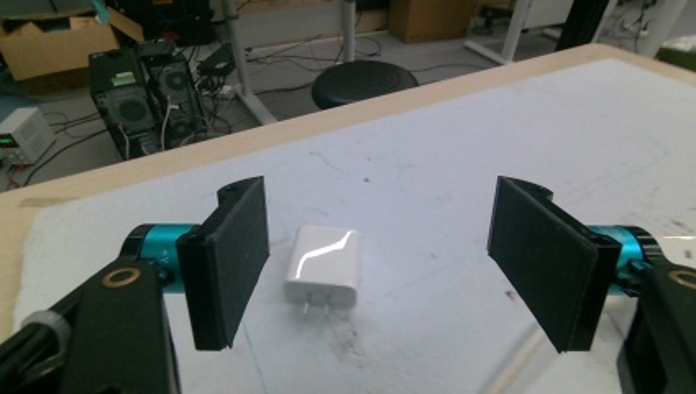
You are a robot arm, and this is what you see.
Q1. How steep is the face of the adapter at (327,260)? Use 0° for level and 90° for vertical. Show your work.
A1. Normal (right, down, forward): (0.03, -0.77, -0.64)
Up: (0.01, -0.74, -0.67)
Result: 2 degrees

